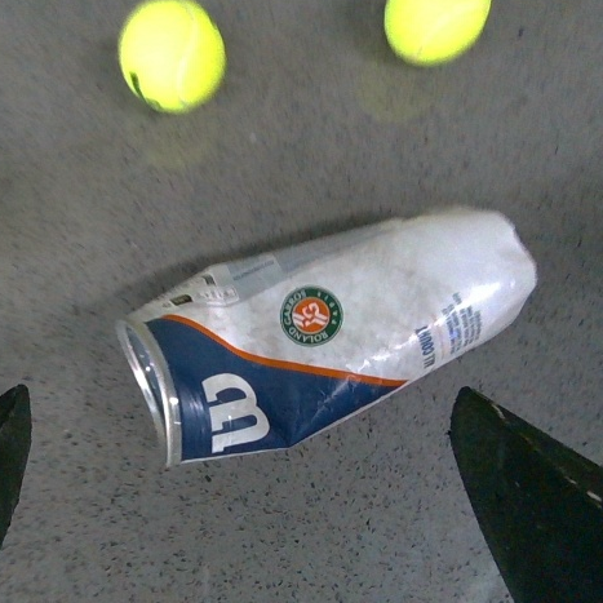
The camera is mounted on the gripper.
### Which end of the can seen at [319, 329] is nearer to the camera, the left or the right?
the left end

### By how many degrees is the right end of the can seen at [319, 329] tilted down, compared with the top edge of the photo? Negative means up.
-22

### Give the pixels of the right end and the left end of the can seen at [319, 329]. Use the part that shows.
[525, 246] and [141, 400]

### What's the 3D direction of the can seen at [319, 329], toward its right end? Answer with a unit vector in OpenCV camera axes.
x=0.88, y=-0.35, z=0.33

